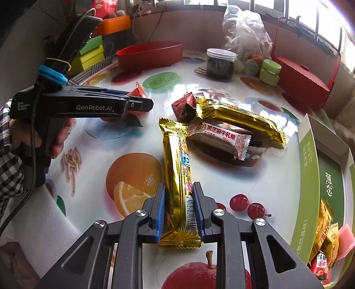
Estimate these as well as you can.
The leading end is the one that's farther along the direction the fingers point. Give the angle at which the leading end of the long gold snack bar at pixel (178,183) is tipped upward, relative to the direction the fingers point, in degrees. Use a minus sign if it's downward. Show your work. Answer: Ends: upper (175,117); lower (181,248)
Axis, lower to upper (right, down, forward): (-0.04, -0.87, 0.48)
Fingers: (0.00, -0.21, 0.98)
Result: 49
